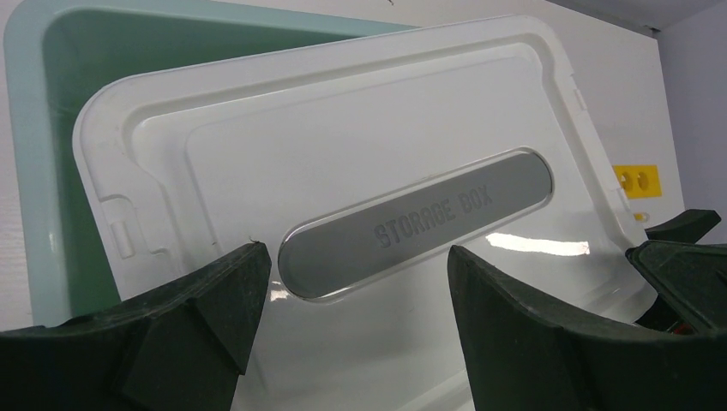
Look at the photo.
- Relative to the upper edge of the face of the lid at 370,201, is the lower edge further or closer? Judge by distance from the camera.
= Closer
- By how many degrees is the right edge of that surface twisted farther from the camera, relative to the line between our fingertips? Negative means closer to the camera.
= 22
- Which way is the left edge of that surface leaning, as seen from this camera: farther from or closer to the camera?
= Closer to the camera
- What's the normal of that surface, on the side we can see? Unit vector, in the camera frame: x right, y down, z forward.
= (0.36, -0.15, -0.92)
